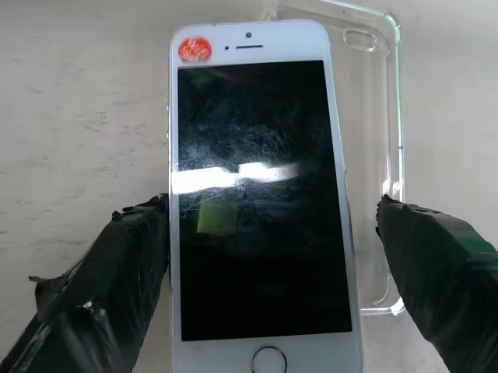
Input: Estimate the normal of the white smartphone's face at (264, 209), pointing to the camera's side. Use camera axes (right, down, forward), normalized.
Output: (0.06, -0.22, -0.97)
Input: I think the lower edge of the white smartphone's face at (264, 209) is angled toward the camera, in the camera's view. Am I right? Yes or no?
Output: Yes
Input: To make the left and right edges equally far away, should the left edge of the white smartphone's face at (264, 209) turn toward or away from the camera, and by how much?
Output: Turn it 6 degrees away from the camera
